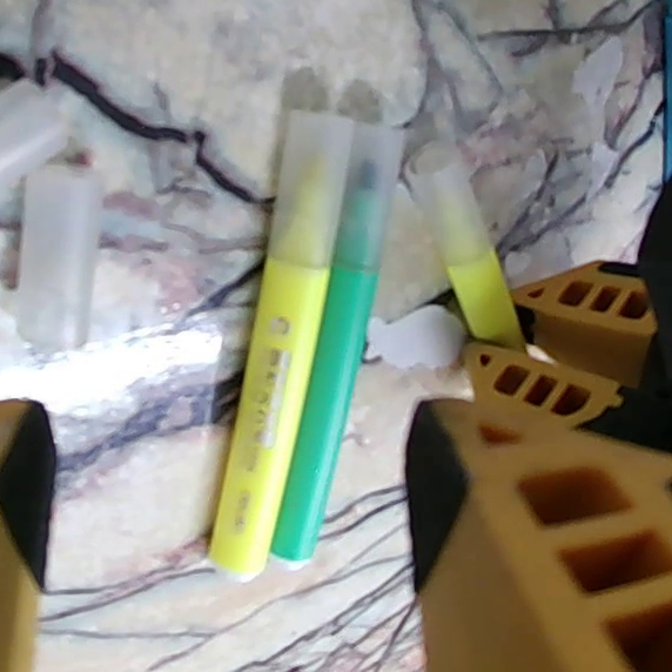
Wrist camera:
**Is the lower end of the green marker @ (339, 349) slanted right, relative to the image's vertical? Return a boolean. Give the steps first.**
Ends: lower (290, 566); upper (379, 125)
Result: false

